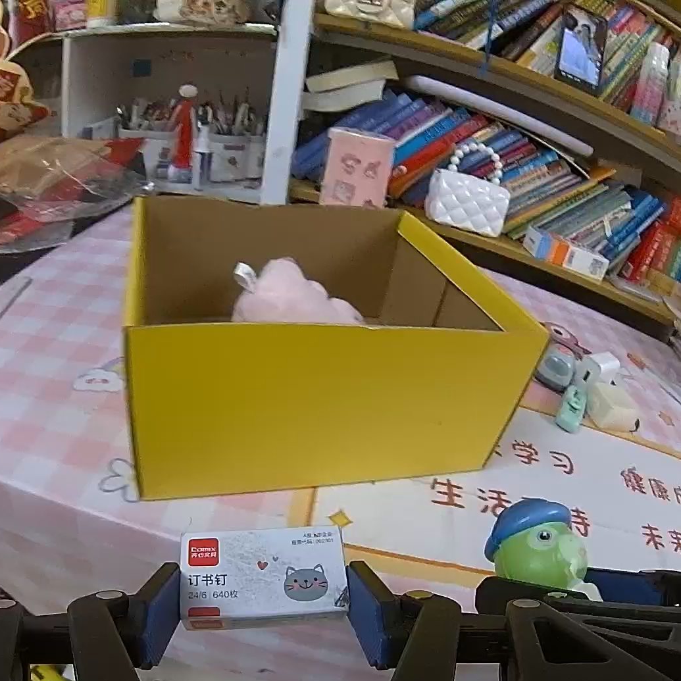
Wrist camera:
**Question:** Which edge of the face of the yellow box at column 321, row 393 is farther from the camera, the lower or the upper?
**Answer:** Lower

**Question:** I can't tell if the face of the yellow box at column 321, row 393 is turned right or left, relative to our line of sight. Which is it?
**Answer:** Right

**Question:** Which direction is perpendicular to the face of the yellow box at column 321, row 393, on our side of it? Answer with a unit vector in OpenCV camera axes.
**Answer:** x=0.31, y=0.55, z=-0.77

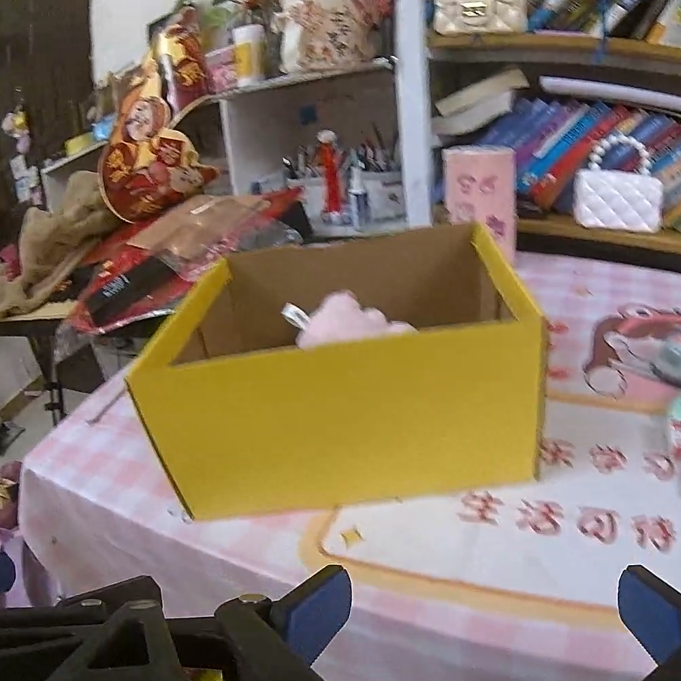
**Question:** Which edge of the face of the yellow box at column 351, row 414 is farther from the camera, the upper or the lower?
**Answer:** Lower

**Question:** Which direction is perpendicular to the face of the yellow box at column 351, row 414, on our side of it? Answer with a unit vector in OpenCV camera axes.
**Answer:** x=-0.06, y=0.47, z=-0.88

